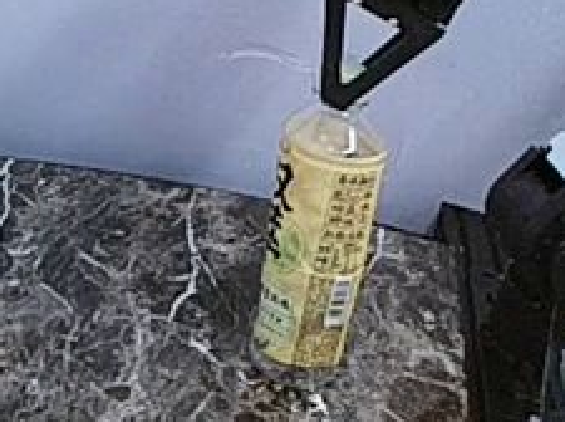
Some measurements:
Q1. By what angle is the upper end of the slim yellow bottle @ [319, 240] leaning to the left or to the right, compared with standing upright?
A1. 0 deg.

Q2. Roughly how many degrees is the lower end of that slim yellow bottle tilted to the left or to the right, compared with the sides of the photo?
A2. 11 deg to the left.

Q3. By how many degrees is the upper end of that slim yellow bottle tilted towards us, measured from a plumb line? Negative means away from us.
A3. -2

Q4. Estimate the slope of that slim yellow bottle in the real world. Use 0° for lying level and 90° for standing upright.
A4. 88 deg.

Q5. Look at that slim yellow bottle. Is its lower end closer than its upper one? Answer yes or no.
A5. No.

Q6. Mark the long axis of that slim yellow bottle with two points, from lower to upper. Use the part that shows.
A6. [292, 368] and [341, 111]

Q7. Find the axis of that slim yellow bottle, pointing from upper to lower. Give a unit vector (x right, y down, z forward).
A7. (-0.16, 0.88, 0.45)

